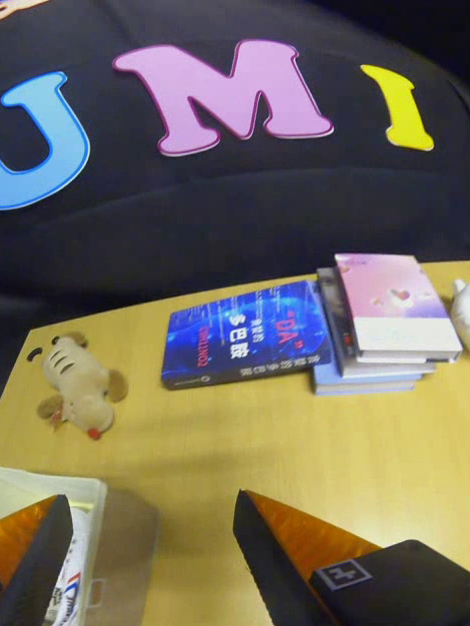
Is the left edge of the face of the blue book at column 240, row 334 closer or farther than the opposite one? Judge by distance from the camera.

farther

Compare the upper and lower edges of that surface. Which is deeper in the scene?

the upper edge

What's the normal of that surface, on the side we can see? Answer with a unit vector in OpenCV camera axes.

(-0.32, -0.71, -0.63)

